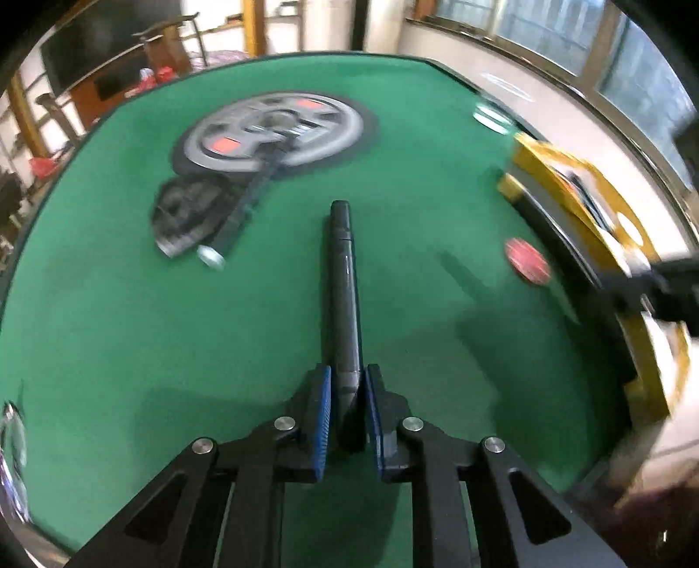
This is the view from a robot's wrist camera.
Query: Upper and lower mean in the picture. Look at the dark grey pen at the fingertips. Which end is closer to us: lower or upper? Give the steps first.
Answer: Ends: upper (340, 200); lower (351, 452)
Axis, lower to upper (right, down, forward): x=-0.05, y=-0.85, z=0.53
Result: The lower end
